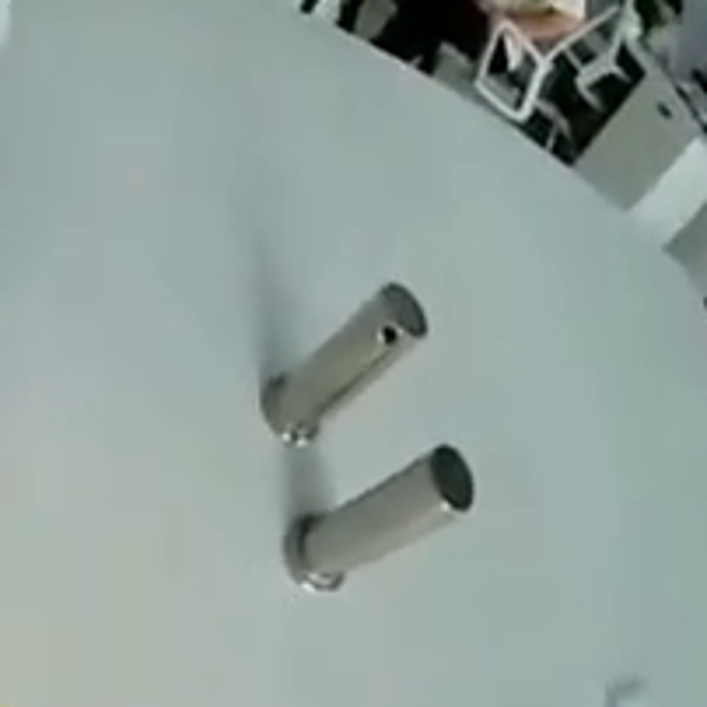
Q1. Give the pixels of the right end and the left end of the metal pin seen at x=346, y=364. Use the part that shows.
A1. x=417, y=300 and x=271, y=425

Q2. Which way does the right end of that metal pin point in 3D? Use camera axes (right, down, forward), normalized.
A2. [0.65, -0.51, -0.56]

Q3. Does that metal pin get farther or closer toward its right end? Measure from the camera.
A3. closer

